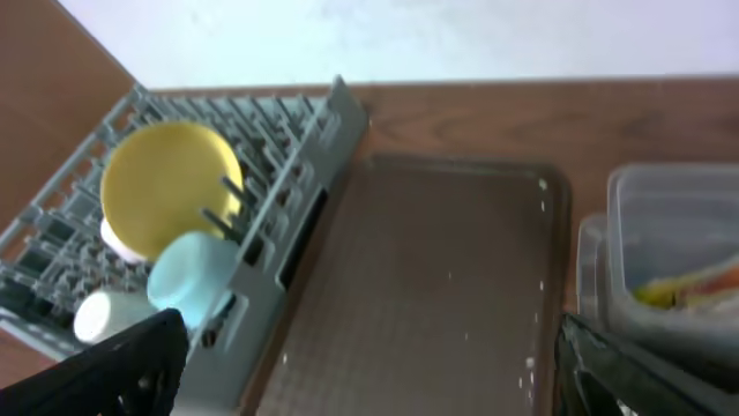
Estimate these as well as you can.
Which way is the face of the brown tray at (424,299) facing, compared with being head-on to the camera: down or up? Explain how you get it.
Normal (right, down, forward): x=-0.32, y=-0.53, z=-0.79
Result: up
